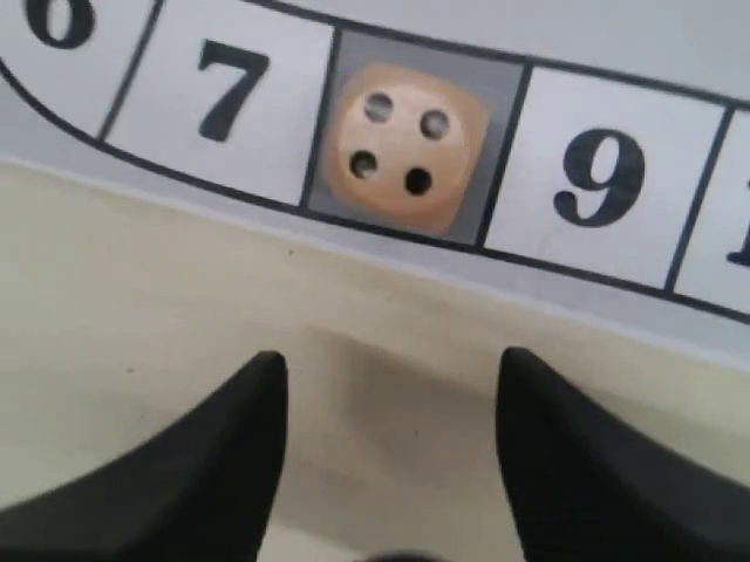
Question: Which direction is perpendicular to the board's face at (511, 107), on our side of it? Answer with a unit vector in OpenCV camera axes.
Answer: x=-0.11, y=0.20, z=-0.97

